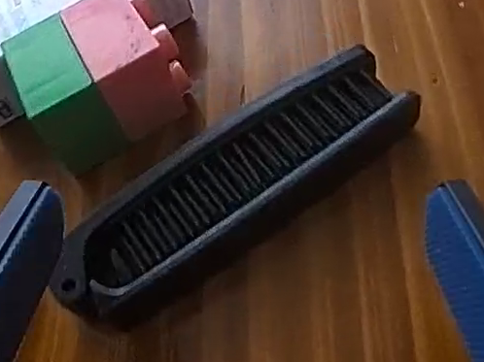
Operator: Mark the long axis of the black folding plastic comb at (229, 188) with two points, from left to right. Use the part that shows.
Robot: (55, 298) and (398, 69)
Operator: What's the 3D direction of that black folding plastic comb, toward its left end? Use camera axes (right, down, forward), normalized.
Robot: (-0.82, 0.56, -0.16)
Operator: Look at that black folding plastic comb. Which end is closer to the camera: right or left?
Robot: the left end
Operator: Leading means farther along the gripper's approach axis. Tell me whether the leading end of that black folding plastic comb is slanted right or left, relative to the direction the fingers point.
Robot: right
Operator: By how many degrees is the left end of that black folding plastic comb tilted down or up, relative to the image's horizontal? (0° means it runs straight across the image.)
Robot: down by 34 degrees
